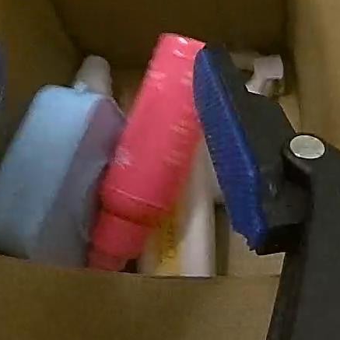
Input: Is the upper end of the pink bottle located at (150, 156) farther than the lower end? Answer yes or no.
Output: no
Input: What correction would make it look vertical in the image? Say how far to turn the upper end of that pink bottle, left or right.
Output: turn it left by 18°
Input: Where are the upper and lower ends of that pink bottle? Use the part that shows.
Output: (184, 37) and (110, 273)
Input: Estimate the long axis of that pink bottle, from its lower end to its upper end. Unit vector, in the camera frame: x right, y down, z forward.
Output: x=0.28, y=-0.95, z=-0.17
